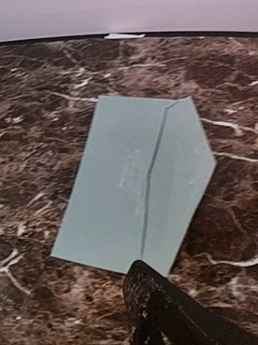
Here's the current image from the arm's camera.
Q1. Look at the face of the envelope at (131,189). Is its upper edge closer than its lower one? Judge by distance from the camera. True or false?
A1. False.

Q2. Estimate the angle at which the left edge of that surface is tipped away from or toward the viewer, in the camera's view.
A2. 3° away from the viewer.

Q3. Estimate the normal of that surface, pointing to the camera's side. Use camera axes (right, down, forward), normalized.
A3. [-0.07, -0.48, -0.88]

